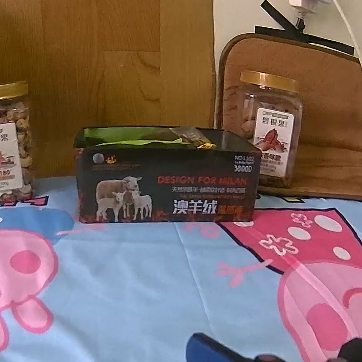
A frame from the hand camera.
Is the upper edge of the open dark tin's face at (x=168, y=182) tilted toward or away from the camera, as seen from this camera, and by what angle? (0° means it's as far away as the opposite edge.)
Toward by 20 degrees

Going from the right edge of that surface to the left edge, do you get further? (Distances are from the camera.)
Nope

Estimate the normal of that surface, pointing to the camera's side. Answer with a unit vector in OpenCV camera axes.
x=0.21, y=0.33, z=-0.92

